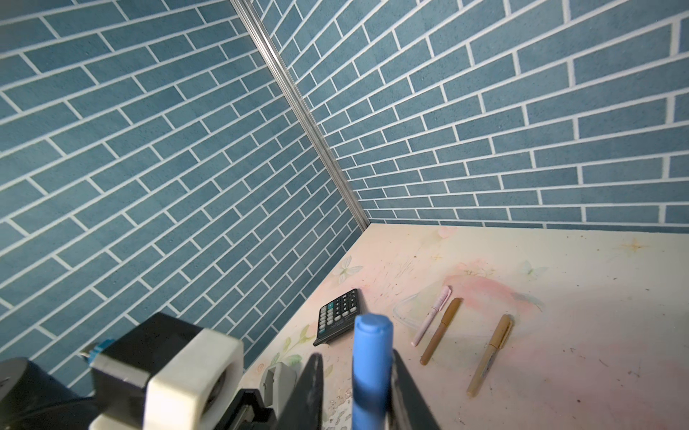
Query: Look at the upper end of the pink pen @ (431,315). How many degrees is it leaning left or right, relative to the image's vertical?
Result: right by 32°
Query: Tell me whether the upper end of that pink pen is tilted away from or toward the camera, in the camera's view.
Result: away from the camera
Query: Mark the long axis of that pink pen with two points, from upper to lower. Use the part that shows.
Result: (449,286) and (412,345)
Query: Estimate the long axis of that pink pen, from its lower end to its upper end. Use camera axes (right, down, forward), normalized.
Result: (0.67, -0.63, 0.40)
